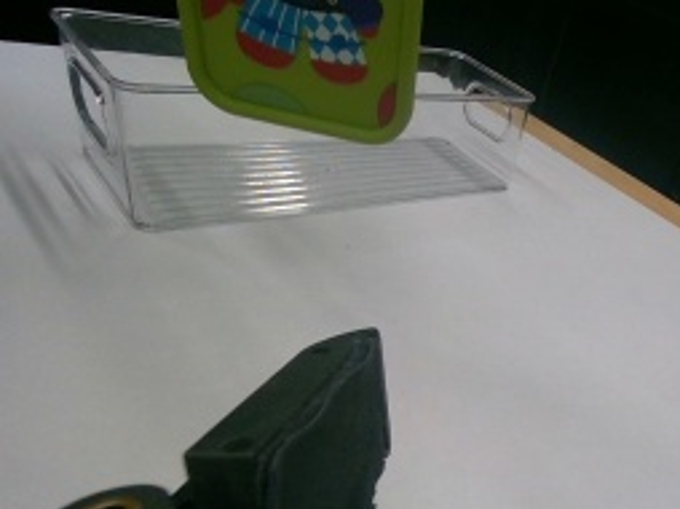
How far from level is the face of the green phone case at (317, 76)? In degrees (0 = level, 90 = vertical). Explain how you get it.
Normal (right, down, forward): (-0.26, 0.55, -0.79)
Up: (0.09, -0.84, -0.53)
Result: 86 degrees
